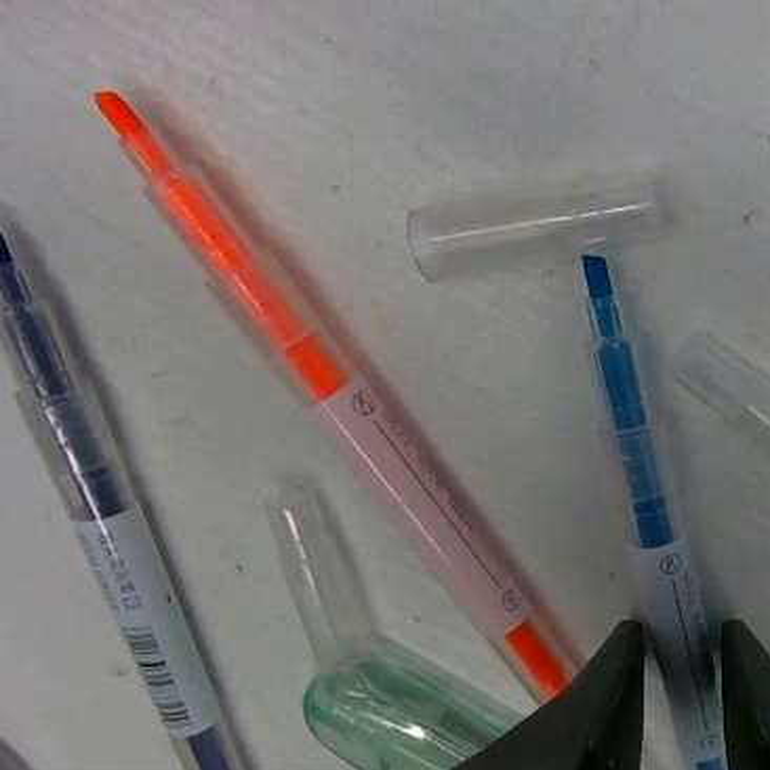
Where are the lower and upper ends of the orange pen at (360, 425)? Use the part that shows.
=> (562, 687) and (103, 90)
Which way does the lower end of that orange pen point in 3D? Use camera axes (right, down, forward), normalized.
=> (0.56, 0.82, 0.15)
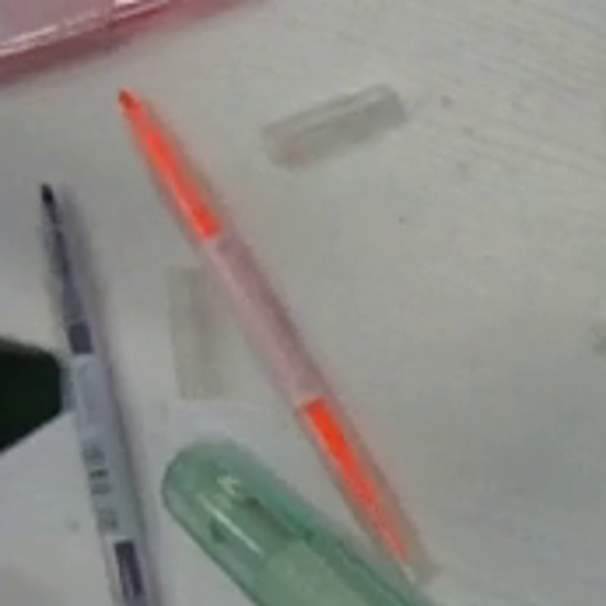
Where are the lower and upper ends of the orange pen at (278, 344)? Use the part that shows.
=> (415, 572) and (126, 91)
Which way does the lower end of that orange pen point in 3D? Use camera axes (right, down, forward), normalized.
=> (0.46, 0.83, -0.31)
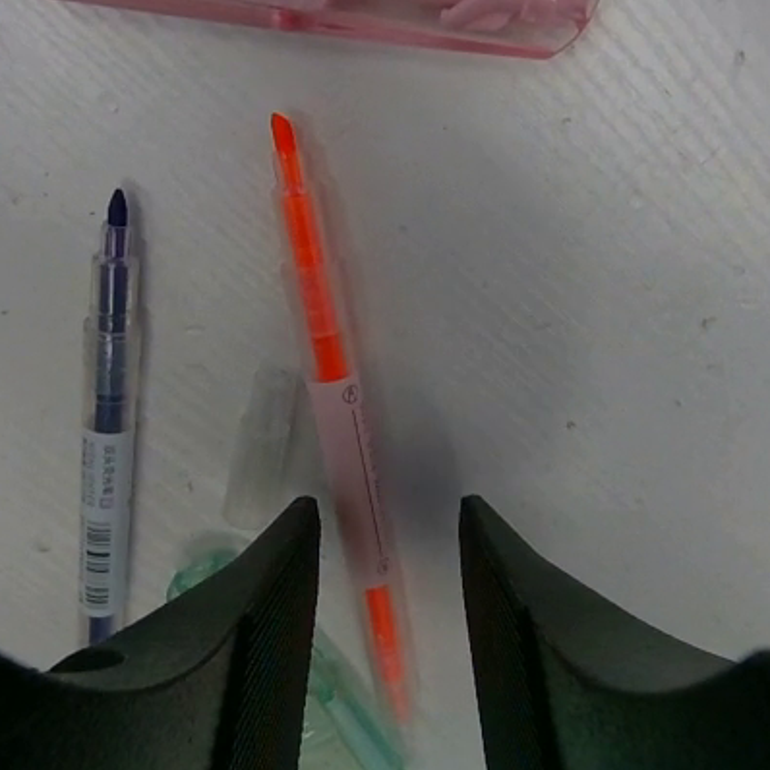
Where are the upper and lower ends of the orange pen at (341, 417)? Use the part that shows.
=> (277, 114) and (407, 722)
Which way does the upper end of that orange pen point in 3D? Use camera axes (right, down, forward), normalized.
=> (-0.16, -0.88, -0.45)
